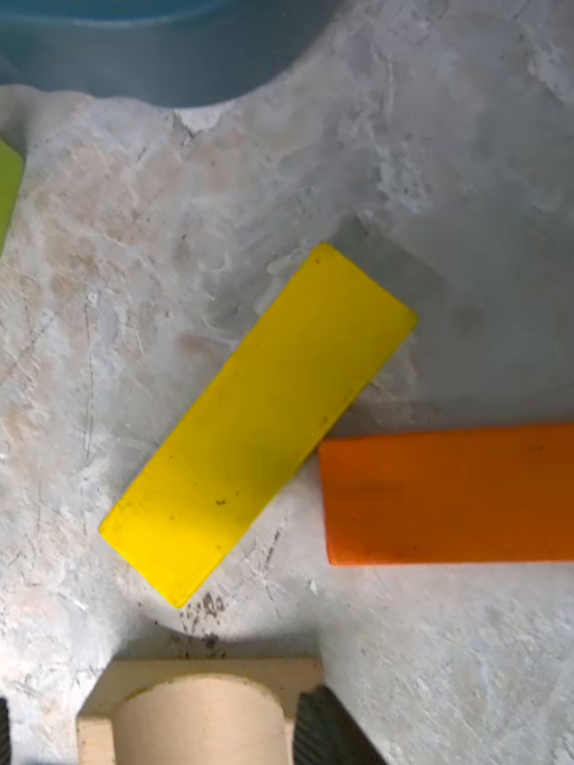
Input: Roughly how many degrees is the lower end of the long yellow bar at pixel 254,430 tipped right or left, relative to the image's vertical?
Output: 38° left.
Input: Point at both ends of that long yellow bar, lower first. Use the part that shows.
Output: 140,574 and 373,279
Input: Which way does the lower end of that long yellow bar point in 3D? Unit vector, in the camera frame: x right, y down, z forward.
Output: (-0.63, 0.77, -0.01)
